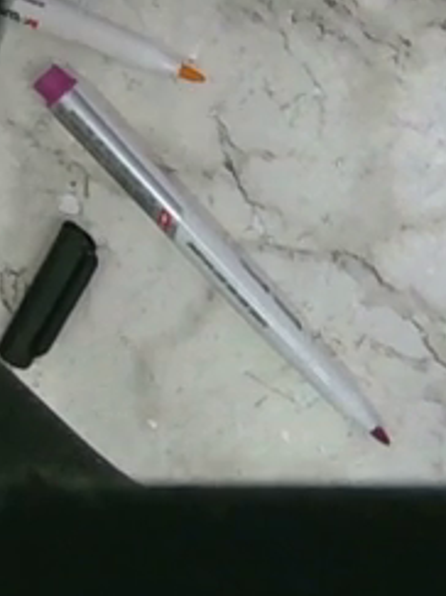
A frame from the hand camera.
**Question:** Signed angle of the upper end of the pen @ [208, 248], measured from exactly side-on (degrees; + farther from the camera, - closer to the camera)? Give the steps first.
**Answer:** Ends: upper [45, 71]; lower [386, 443]
Axis, lower to upper (right, down, forward): x=-0.64, y=-0.72, z=-0.27
Result: -14

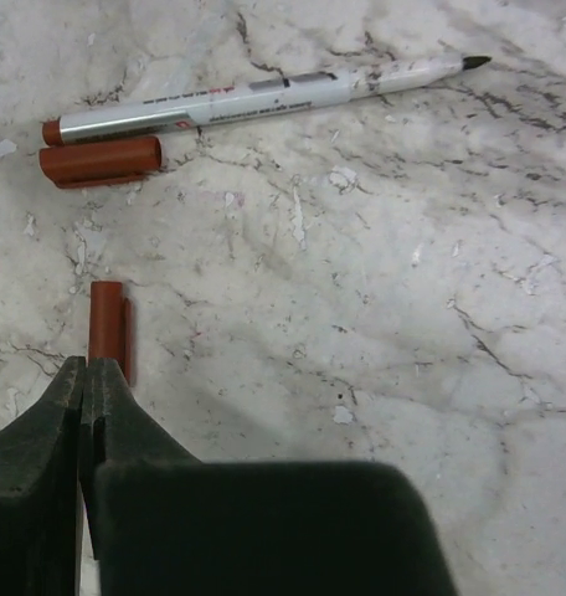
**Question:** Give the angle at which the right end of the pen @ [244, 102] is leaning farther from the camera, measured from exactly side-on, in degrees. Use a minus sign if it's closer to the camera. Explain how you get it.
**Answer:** Ends: right [489, 63]; left [42, 135]
Axis, left to right (right, down, forward): x=1.00, y=-0.05, z=-0.04
Result: -5

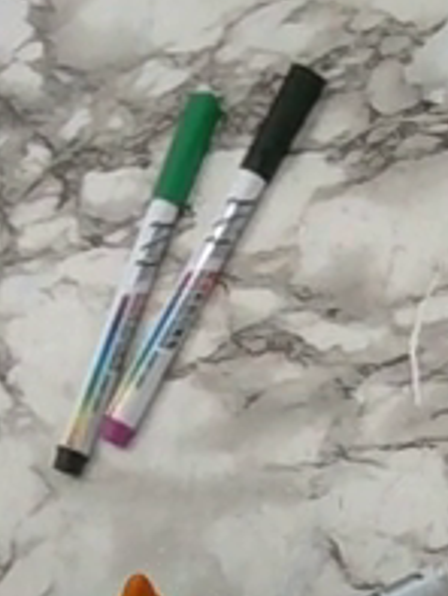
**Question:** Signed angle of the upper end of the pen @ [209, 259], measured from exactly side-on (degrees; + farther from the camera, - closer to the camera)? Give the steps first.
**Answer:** Ends: upper [312, 70]; lower [110, 441]
Axis, lower to upper (right, down, forward): x=0.47, y=-0.87, z=0.14
Result: 9

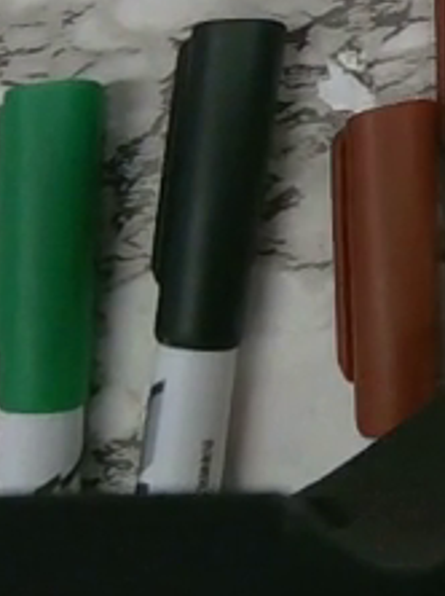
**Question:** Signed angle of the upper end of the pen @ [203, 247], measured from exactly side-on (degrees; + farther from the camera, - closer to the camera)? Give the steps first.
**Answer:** Ends: upper [229, 14]; lower [177, 490]
Axis, lower to upper (right, down, forward): x=0.08, y=-0.98, z=-0.17
Result: -8

